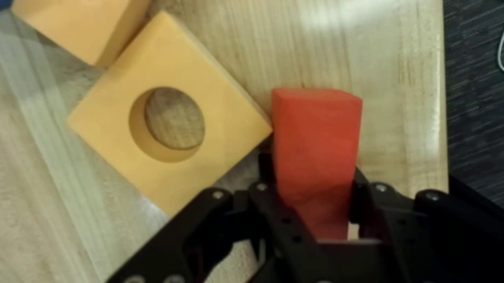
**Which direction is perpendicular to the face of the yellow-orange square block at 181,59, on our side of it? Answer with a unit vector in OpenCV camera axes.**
x=-0.02, y=0.30, z=-0.95

